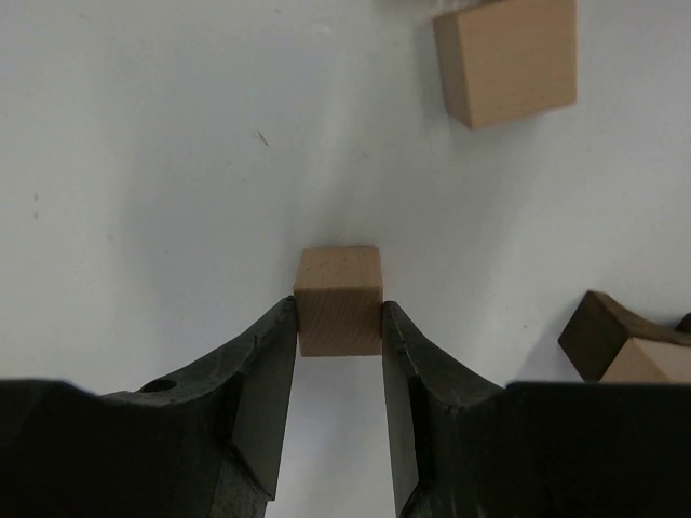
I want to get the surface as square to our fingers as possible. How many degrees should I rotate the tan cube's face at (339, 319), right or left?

turn it left by 2 degrees

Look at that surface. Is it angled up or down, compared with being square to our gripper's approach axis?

up

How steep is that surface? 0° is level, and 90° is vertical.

1 degree

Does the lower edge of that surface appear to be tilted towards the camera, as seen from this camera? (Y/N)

N

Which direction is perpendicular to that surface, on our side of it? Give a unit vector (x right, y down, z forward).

x=0.01, y=0.48, z=-0.88

